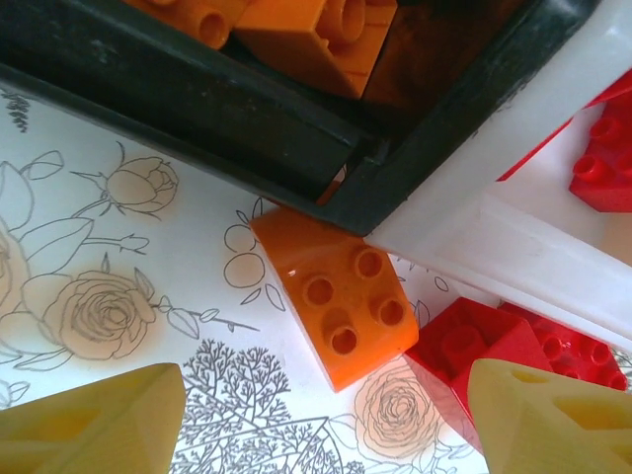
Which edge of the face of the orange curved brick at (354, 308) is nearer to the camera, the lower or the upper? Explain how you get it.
Normal (right, down, forward): (0.21, 0.08, -0.97)
Result: The upper edge.
